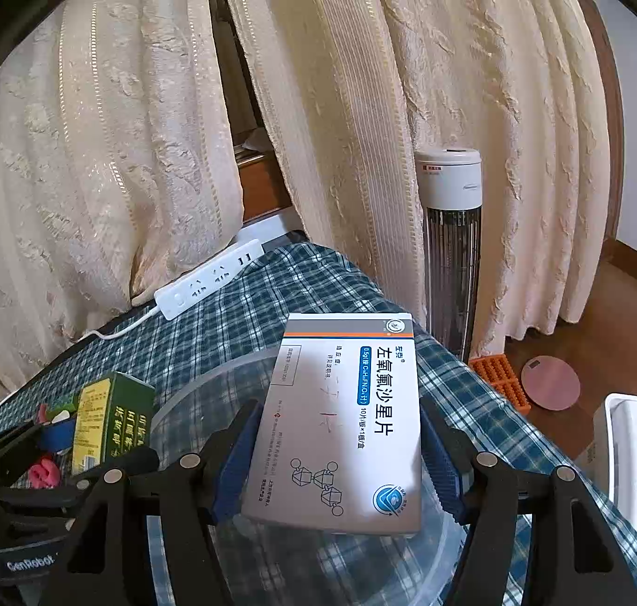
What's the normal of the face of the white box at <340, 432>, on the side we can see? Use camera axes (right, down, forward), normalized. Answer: [-0.14, -0.73, -0.67]
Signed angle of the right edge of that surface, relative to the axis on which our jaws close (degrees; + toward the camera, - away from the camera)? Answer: 5
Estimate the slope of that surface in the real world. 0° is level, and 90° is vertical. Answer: 11 degrees.
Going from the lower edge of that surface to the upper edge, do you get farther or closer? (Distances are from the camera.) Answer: Farther.
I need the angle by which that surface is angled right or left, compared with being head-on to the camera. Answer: 5 degrees left.
